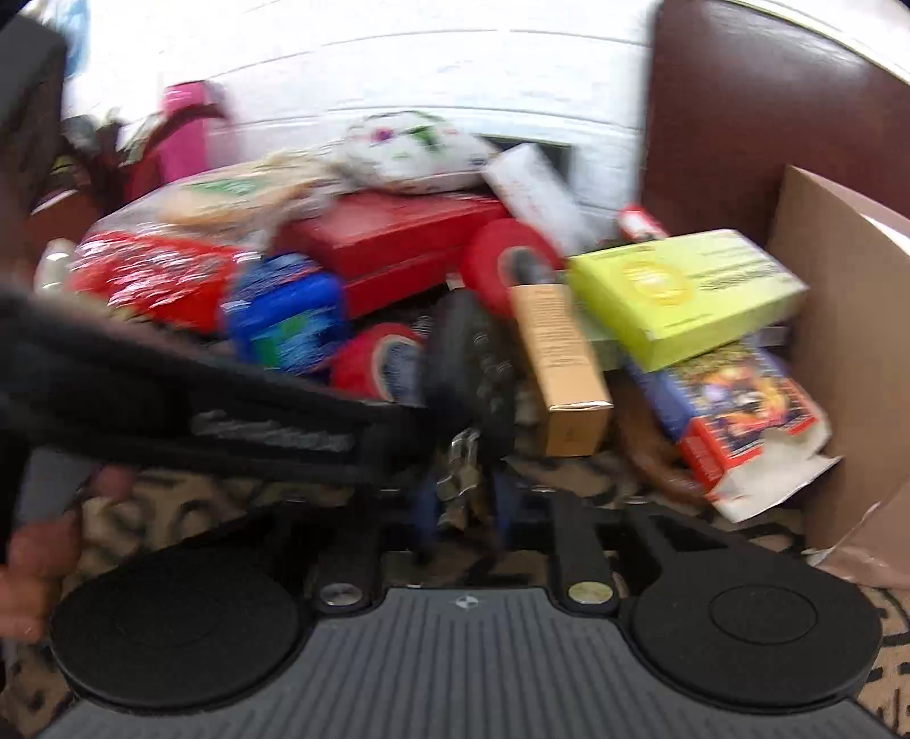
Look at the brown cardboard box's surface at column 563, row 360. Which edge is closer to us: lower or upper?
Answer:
lower
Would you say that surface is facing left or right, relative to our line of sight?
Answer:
right
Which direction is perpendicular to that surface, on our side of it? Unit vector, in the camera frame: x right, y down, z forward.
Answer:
[0.08, -0.67, -0.74]
